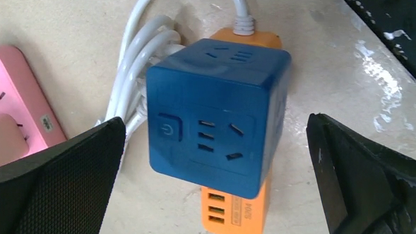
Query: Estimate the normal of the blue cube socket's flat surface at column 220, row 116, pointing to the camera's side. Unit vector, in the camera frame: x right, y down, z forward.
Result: (-0.35, 0.42, -0.83)
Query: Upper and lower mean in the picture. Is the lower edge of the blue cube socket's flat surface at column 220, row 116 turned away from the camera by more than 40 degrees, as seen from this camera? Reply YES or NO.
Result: NO
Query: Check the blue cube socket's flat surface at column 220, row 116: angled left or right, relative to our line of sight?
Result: left
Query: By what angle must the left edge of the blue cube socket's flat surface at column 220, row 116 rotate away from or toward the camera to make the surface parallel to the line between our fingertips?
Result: turn it toward the camera by 16 degrees
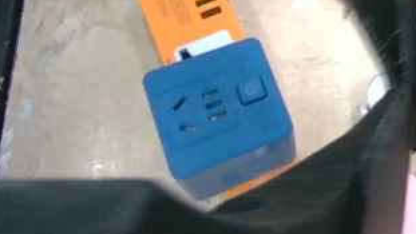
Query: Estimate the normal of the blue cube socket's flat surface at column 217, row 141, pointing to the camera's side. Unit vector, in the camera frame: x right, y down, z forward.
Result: (-0.14, -0.28, -0.95)
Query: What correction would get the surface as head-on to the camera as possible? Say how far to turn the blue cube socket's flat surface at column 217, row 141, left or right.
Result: turn it right by 8 degrees
